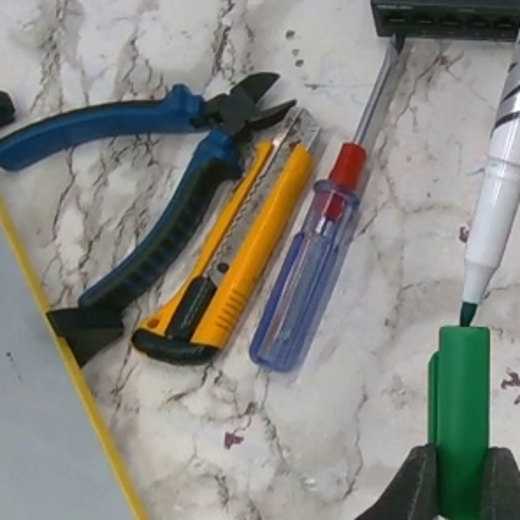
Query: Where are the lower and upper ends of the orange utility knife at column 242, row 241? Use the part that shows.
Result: column 175, row 368 and column 310, row 114
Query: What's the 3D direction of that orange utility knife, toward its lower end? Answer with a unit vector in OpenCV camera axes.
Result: (-0.44, 0.86, -0.26)
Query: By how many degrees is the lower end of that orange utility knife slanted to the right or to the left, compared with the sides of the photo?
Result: To the left by 28°
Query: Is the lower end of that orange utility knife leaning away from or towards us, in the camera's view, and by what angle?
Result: Towards us by 17°
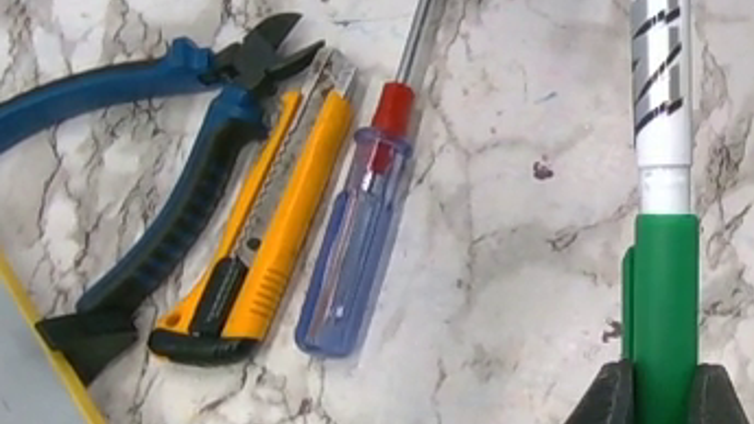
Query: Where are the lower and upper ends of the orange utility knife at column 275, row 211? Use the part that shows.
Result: column 206, row 372 and column 342, row 55
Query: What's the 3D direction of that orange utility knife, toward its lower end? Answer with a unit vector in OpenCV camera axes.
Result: (-0.33, 0.89, -0.31)
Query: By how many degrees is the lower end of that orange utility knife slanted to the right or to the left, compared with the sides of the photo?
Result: To the left by 23°
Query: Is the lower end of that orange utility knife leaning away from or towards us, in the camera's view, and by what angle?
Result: Towards us by 16°
